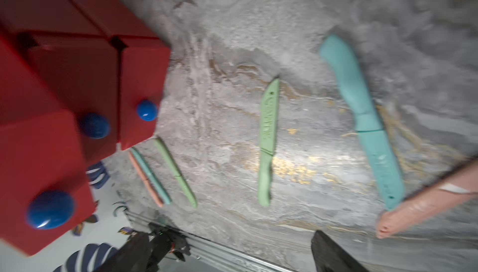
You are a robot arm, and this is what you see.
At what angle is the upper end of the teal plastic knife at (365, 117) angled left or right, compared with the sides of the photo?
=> Left by 22°.
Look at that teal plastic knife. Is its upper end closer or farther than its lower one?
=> Closer.
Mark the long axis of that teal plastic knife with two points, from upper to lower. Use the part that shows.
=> (332, 34) and (401, 209)
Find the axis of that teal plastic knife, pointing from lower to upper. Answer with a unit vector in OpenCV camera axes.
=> [-0.49, -0.86, -0.13]
